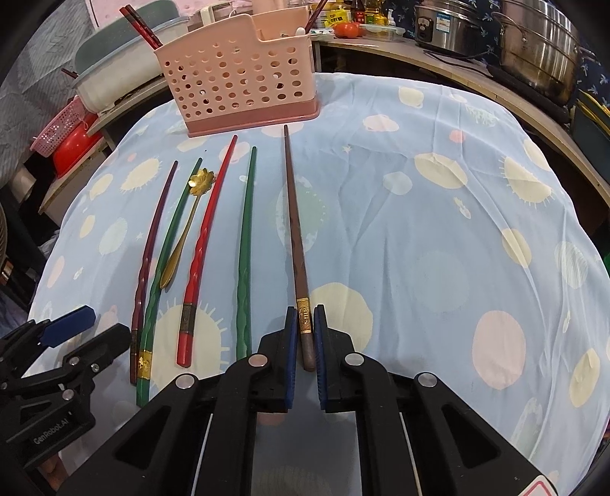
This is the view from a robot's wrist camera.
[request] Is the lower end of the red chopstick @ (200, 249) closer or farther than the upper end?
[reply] Closer.
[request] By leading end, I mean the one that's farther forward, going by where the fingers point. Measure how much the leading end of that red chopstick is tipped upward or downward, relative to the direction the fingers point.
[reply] Up by 43°.
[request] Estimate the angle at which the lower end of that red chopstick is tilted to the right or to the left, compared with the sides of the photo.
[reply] Left by 13°.
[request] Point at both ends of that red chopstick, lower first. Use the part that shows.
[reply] (183, 367) and (235, 135)
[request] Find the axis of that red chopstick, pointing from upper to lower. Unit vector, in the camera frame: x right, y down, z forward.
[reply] (0.04, 0.83, -0.56)
